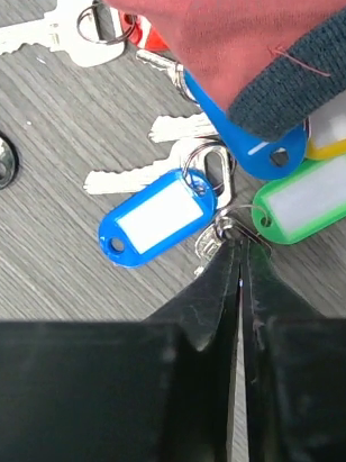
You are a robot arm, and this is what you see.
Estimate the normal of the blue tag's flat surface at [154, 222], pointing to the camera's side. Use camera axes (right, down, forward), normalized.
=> (-0.34, 0.35, -0.87)
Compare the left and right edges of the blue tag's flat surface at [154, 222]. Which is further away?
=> Left.
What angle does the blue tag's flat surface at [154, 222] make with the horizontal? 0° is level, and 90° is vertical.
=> 3 degrees.
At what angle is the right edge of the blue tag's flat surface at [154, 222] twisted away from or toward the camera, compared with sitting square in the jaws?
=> Toward by 11 degrees.
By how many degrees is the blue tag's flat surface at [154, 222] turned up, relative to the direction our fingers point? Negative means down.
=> 33
